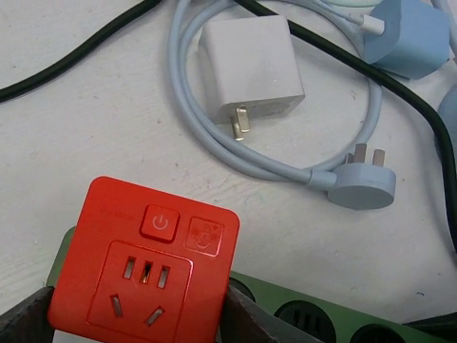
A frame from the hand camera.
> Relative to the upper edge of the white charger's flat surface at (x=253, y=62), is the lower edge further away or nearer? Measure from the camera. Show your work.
Normal (right, down, forward): x=0.24, y=-0.28, z=-0.93
Result: Nearer
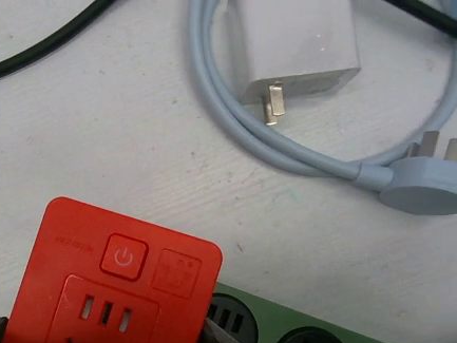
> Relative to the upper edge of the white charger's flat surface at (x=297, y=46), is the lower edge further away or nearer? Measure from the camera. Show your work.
Normal (right, down, forward): x=0.18, y=-0.24, z=-0.95
Result: Nearer
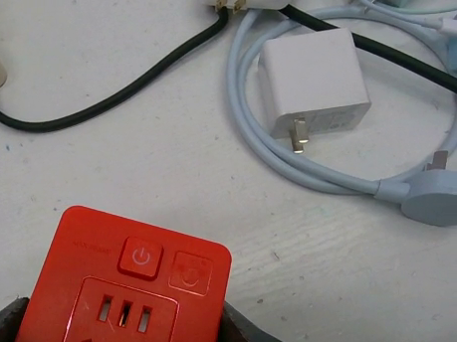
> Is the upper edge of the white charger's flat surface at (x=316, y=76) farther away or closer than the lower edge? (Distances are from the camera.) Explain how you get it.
Normal (right, down, forward): x=0.04, y=-0.41, z=-0.91
Result: Farther away
